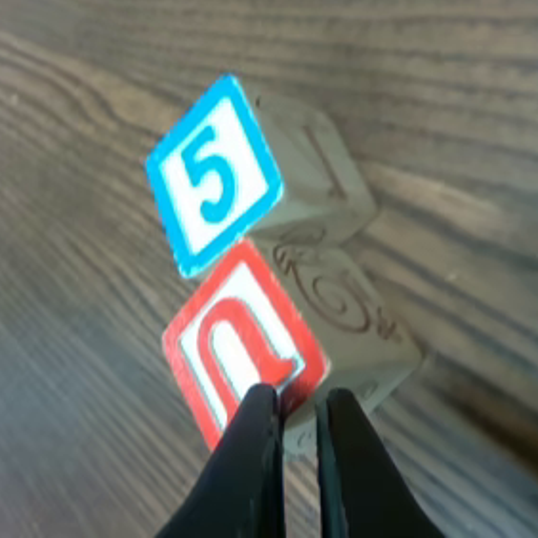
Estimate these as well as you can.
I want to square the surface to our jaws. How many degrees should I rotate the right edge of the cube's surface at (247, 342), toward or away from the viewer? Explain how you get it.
Normal (right, down, forward): (-0.64, -0.05, -0.77)
Line between the fingertips: (1.00, 0.01, -0.08)
Result: turn it away from the viewer by 35 degrees
